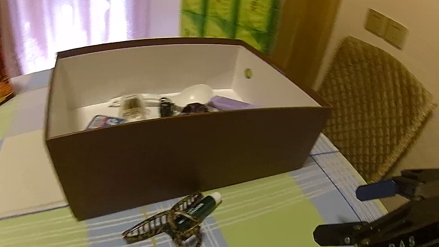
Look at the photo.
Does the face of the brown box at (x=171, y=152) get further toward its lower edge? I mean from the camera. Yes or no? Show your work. Normal (right, down, forward): [0.44, 0.58, -0.68]
Result: Yes
